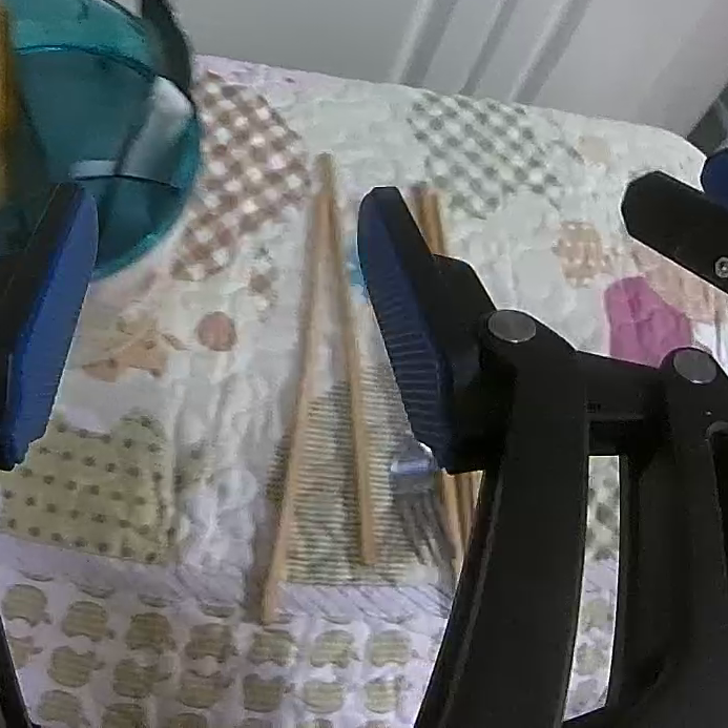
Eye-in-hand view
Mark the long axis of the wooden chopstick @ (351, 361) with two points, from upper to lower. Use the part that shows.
(322, 153) and (373, 565)
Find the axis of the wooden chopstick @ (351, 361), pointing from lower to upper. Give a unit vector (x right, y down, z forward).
x=-0.14, y=-0.93, z=0.35
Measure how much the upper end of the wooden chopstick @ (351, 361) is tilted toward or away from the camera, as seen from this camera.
23° away
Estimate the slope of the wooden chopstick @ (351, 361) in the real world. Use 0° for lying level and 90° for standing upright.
2°
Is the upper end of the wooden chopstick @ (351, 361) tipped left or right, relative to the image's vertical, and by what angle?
7° left
